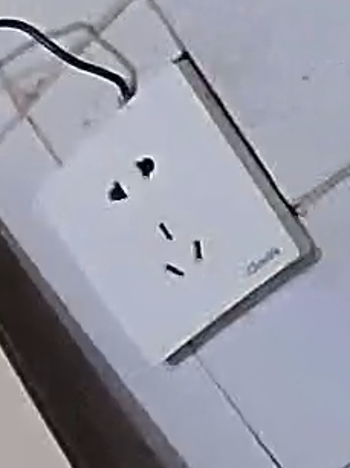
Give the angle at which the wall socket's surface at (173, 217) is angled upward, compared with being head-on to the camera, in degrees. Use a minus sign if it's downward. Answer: -18
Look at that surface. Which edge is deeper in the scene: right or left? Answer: the left edge
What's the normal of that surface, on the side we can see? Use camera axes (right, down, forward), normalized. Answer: (-0.57, 0.27, -0.78)
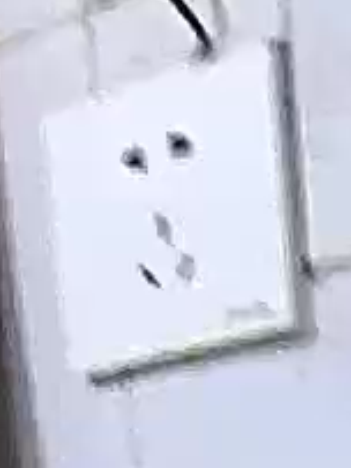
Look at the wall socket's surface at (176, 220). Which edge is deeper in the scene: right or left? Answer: the left edge
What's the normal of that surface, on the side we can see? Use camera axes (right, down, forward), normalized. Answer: (-0.64, -0.05, -0.77)
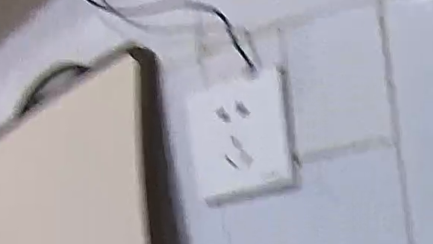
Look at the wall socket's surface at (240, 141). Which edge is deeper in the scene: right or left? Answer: the left edge
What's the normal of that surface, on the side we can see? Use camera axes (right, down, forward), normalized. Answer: (-0.59, -0.03, -0.80)
